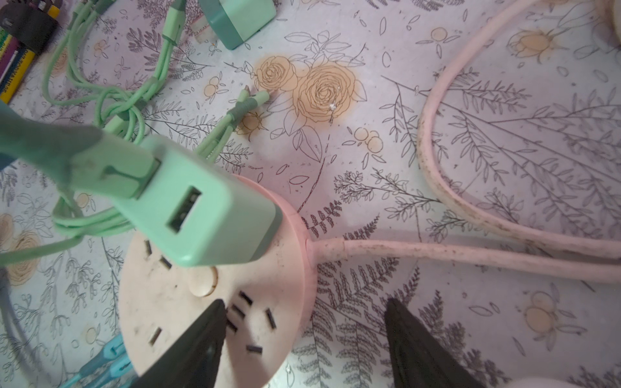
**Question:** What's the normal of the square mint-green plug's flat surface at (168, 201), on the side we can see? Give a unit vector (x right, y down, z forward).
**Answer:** [-0.11, -0.16, -0.98]

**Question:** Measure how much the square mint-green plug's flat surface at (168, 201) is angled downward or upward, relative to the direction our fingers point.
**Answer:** 38° upward

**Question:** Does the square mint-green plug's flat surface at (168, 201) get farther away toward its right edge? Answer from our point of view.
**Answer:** no

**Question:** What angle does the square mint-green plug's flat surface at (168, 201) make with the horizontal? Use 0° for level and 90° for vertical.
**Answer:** 6°

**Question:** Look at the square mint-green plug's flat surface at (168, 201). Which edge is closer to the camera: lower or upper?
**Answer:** the lower edge

